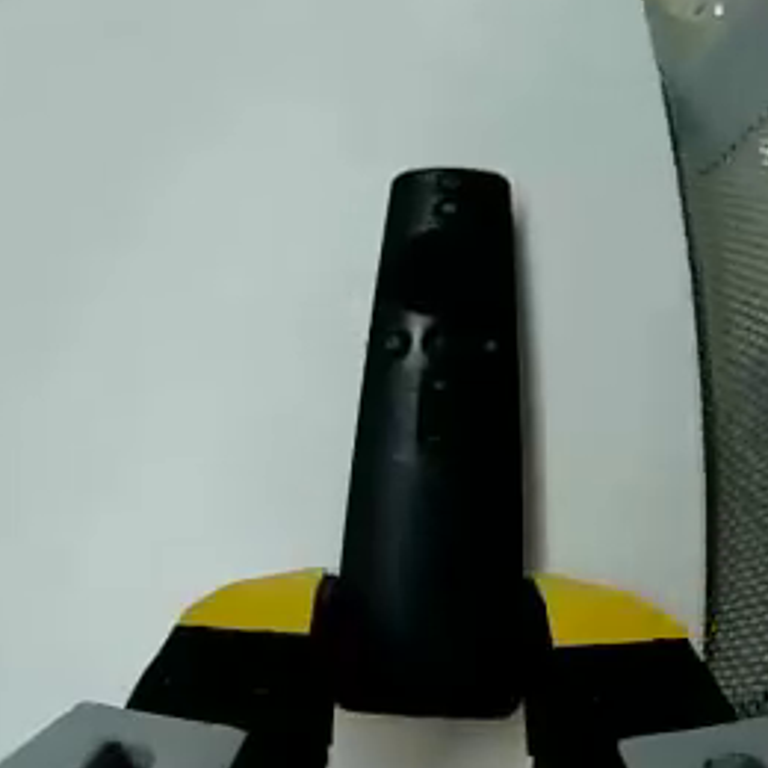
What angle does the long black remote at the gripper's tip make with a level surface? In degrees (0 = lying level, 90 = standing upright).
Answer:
2 degrees
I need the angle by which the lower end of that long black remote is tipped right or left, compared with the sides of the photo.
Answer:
left by 1 degree
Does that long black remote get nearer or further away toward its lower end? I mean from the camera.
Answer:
nearer
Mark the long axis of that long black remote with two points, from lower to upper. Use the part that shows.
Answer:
<433, 716> and <444, 170>
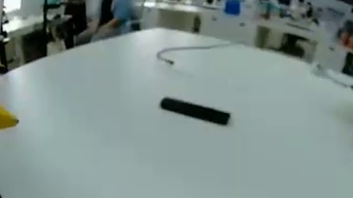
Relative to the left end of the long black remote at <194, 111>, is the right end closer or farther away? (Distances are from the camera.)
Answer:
closer
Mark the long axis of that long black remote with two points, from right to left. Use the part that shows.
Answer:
<229, 120> and <160, 101>
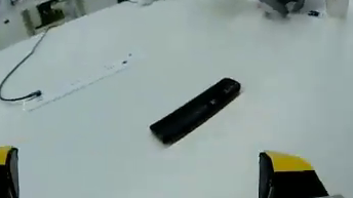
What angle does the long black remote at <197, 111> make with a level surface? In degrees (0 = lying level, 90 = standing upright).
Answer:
0 degrees
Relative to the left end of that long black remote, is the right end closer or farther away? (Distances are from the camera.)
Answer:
farther away
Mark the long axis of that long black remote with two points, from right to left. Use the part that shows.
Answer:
<238, 81> and <155, 138>
